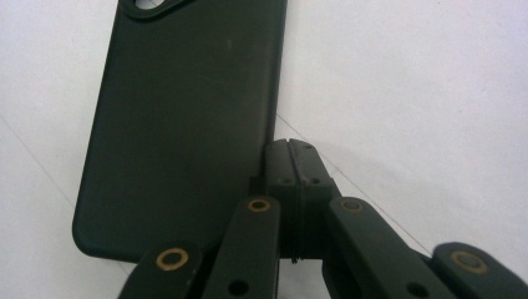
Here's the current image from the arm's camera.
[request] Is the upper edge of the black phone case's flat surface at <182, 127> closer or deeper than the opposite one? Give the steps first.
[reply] Normal (right, down, forward): (-0.11, -0.12, -0.99)
Result: Deeper.
